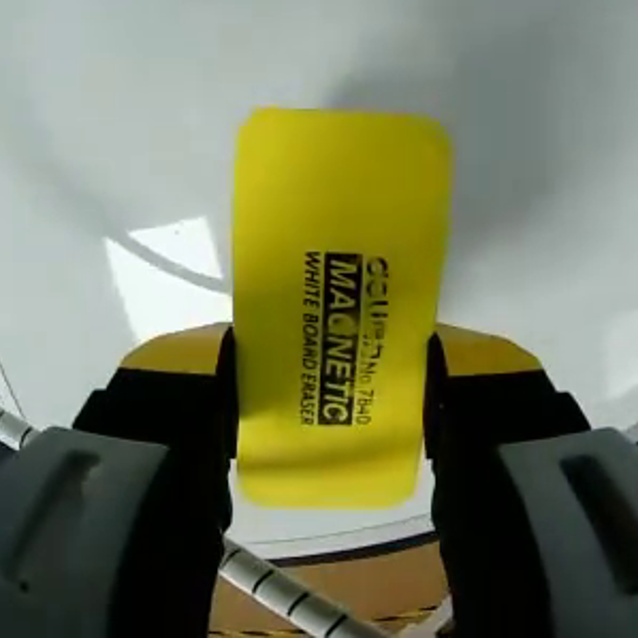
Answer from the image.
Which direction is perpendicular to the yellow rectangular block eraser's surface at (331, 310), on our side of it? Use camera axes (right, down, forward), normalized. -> [0.00, 0.33, -0.94]
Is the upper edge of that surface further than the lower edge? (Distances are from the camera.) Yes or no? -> no
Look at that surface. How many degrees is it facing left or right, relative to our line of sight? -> 2° right
